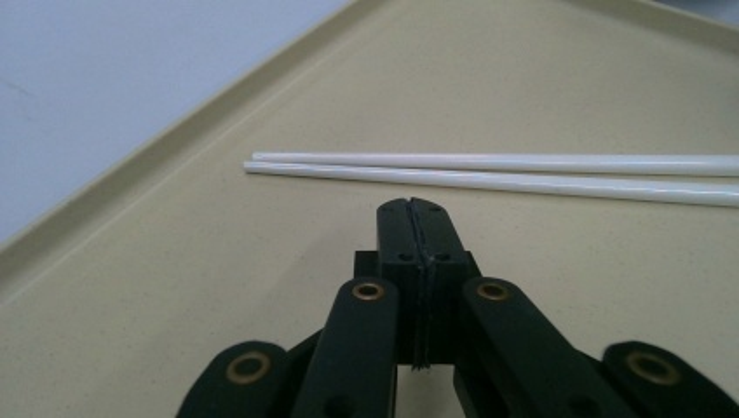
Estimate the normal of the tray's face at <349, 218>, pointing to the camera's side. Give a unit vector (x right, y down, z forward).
x=-0.04, y=-0.51, z=-0.86
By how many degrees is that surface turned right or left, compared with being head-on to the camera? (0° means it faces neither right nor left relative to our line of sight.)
6° left
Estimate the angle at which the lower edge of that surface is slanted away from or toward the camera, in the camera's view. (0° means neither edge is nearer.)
29° toward
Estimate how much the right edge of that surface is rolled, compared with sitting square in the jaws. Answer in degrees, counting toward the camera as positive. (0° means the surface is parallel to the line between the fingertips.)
2
